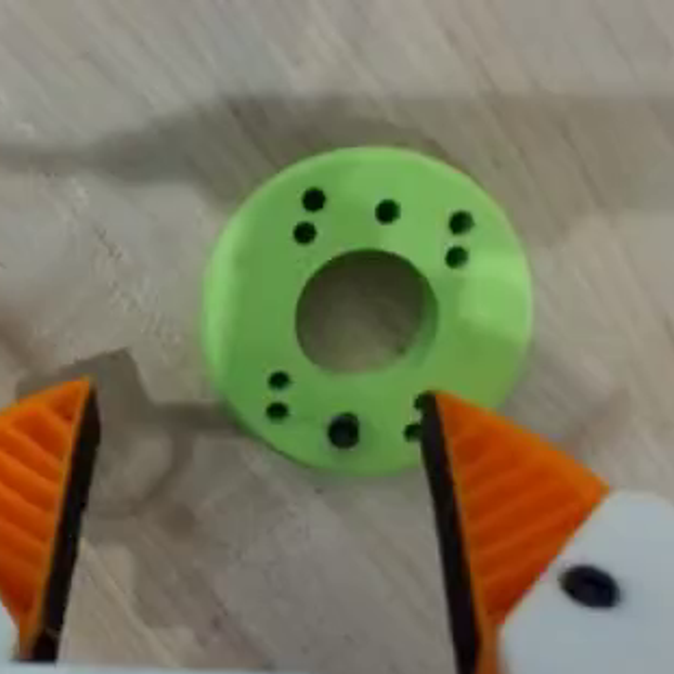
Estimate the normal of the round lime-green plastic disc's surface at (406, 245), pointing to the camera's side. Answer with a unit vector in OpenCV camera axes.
x=0.12, y=0.16, z=-0.98
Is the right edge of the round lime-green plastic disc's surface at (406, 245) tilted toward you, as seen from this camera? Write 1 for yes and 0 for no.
0
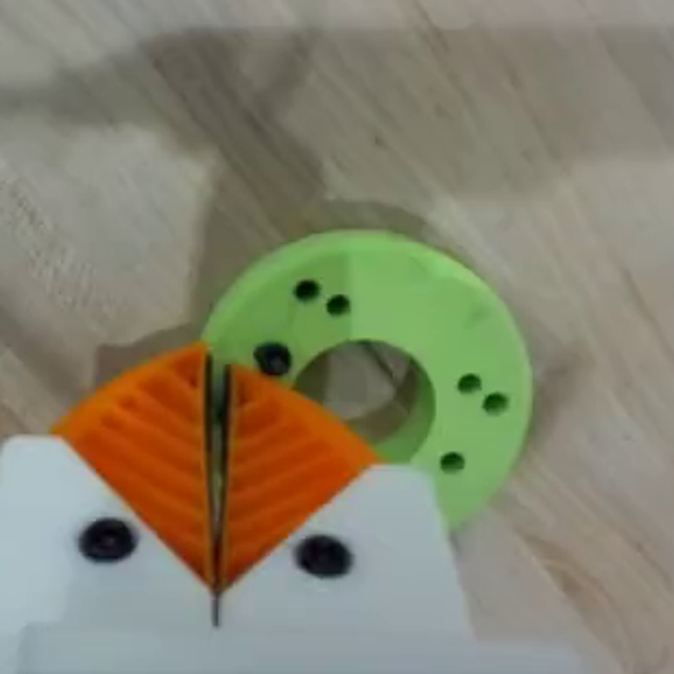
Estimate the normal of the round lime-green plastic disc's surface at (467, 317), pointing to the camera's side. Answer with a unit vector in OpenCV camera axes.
x=0.18, y=0.36, z=-0.92
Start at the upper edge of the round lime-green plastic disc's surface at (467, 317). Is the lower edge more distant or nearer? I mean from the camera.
More distant.
